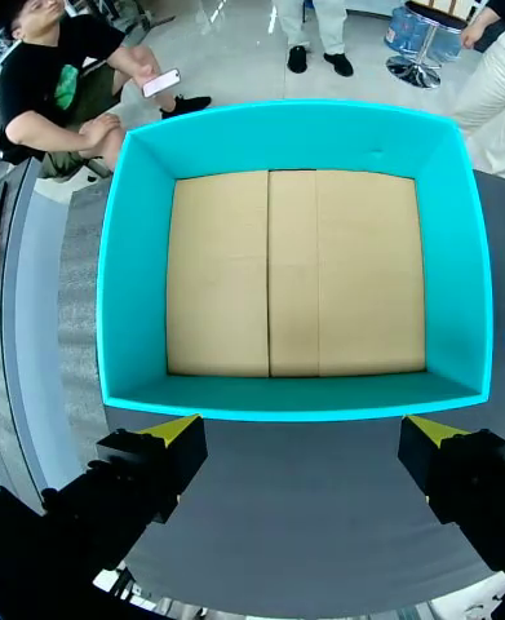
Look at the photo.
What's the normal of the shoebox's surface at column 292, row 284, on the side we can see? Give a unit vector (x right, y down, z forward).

[-0.17, -0.03, -0.98]

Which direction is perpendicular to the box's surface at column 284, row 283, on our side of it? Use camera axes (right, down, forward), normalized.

[-0.17, -0.03, -0.98]

